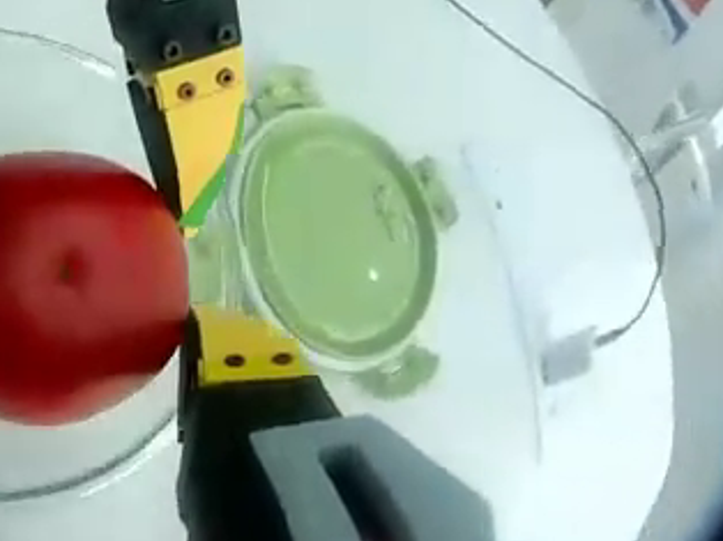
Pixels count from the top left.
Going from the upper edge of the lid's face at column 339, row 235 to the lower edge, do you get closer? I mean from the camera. Yes.
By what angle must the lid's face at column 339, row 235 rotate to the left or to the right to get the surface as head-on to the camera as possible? Turn it 41° left.
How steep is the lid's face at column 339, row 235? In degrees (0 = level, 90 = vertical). 1°.
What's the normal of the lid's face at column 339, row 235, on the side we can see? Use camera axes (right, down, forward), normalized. (0.66, -0.26, -0.71)
